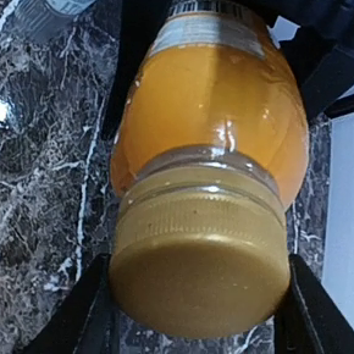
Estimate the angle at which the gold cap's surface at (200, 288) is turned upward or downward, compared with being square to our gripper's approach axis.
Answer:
10° up.
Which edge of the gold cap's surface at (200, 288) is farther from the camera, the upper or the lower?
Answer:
Lower.
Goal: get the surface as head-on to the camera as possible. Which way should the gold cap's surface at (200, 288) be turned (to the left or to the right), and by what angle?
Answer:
Turn it 1° right.
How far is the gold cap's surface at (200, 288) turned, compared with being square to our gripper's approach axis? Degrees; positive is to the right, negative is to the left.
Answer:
-1
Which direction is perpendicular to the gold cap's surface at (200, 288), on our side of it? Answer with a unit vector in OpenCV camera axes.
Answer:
[-0.06, 0.52, -0.85]
